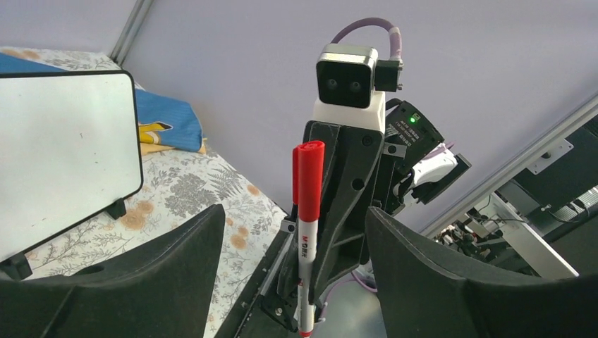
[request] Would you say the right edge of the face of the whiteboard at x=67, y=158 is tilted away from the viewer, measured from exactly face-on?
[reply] Yes.
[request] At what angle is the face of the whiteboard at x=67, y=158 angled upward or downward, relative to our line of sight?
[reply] Downward by 12°.
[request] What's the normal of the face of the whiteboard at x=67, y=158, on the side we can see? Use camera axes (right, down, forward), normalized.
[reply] x=0.97, y=0.17, z=-0.18
